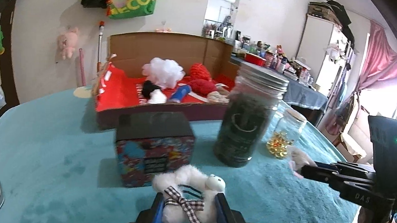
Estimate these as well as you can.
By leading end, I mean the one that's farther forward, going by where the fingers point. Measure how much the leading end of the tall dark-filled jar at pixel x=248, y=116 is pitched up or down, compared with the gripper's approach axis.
down by 62 degrees
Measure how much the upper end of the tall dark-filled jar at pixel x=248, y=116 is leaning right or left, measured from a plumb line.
right by 2 degrees
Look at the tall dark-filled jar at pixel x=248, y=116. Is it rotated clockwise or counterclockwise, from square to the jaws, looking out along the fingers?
clockwise
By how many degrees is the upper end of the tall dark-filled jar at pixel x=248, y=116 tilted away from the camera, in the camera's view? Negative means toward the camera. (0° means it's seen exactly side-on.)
-23
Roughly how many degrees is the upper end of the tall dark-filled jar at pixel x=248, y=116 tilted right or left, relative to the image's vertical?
right by 24 degrees
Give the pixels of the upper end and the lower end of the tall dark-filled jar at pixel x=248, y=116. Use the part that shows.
x=268, y=68 and x=225, y=164
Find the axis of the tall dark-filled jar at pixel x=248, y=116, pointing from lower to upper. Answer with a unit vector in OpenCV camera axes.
[0.24, -0.87, -0.42]
